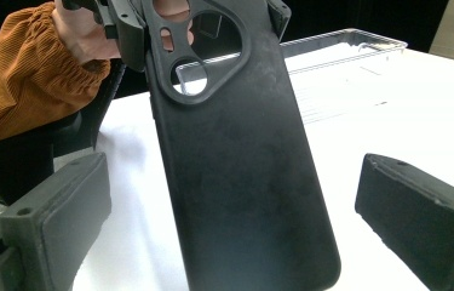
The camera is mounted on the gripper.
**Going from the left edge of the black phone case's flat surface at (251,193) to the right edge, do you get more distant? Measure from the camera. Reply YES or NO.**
YES

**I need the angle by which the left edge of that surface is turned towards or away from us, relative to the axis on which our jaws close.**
Towards by 12°.

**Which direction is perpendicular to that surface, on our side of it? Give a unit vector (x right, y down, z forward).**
x=0.28, y=-0.12, z=-0.95

